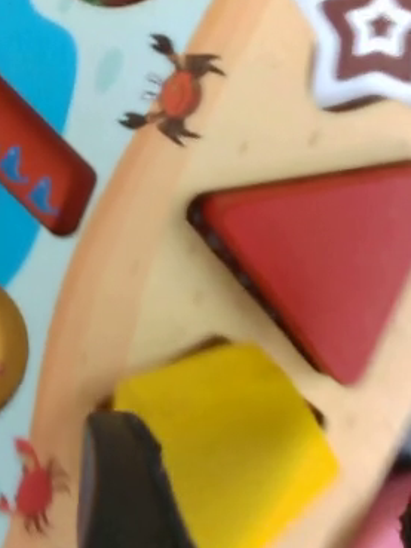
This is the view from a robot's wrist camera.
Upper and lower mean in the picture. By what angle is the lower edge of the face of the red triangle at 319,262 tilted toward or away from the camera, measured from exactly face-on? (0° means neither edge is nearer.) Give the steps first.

Normal (right, down, forward): (0.27, 0.19, -0.94)
Result: 11° away

